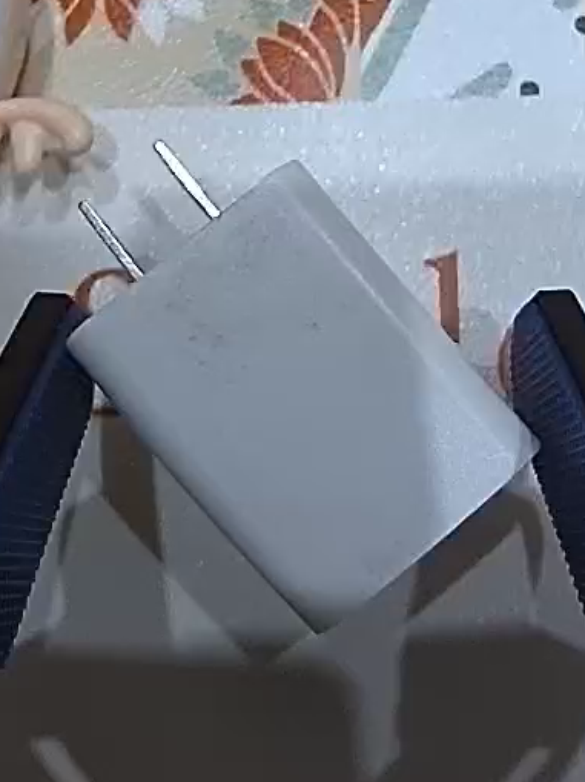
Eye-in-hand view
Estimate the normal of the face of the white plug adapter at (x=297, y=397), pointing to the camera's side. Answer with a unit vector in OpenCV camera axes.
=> (-0.05, 0.00, -1.00)
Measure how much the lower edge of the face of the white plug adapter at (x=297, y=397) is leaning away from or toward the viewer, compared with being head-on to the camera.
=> 0 degrees
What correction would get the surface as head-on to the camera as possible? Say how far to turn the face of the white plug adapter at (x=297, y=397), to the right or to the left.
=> turn it right by 3 degrees
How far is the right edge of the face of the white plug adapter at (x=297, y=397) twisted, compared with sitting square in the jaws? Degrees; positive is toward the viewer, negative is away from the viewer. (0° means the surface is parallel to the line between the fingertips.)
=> 3
